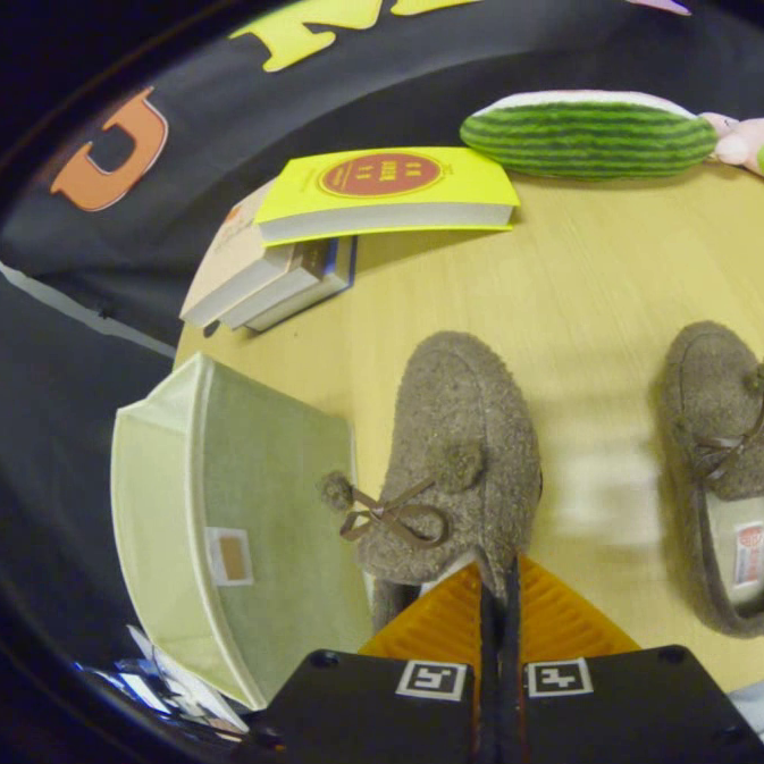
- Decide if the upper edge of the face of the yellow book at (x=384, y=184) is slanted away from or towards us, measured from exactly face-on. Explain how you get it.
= Normal (right, down, forward): [-0.07, -0.42, -0.90]
Result: away from us
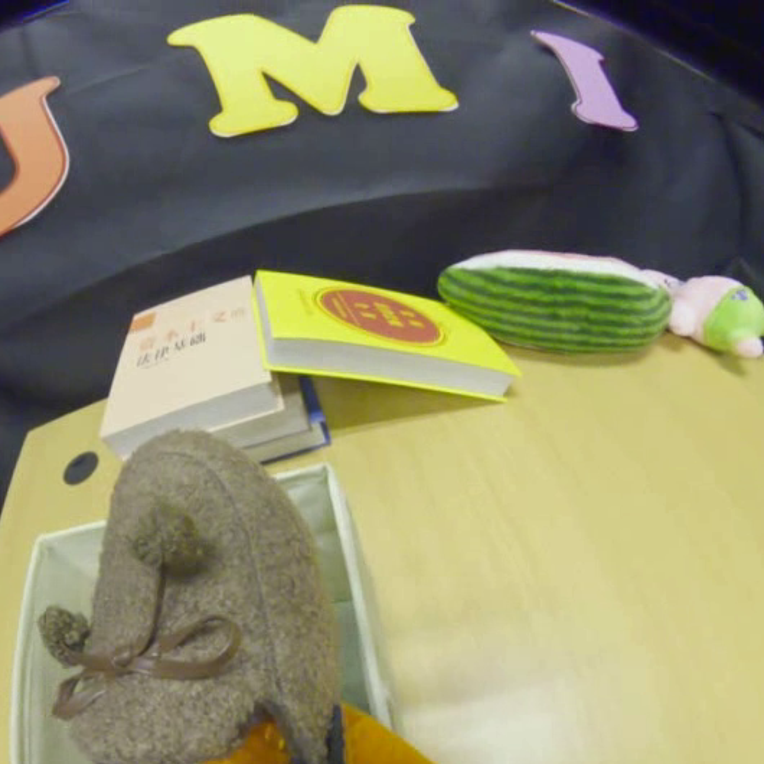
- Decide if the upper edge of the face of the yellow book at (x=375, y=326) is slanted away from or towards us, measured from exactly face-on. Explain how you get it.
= Normal (right, down, forward): [0.36, -0.79, -0.49]
Result: away from us
